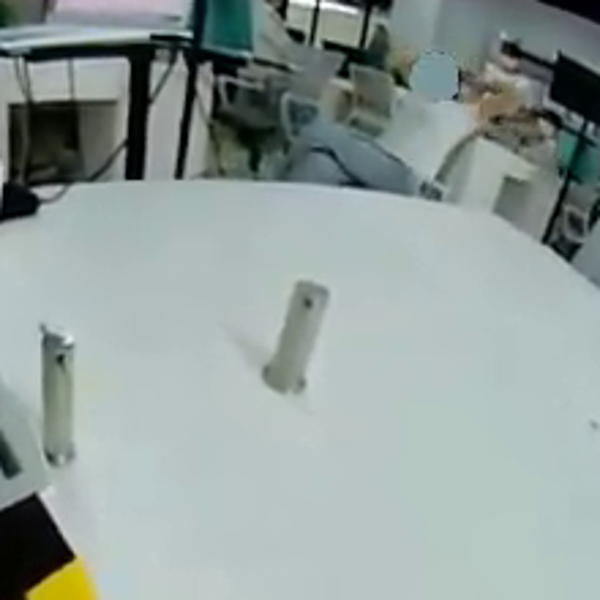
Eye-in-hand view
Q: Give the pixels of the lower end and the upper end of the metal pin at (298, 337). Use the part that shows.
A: (278, 392) and (316, 283)
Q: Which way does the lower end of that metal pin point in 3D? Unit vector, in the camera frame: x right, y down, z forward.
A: (-0.30, 0.87, 0.40)
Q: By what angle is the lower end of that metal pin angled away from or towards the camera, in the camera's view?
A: 27° away from the camera
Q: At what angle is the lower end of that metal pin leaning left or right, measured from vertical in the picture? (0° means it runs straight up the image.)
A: 19° left
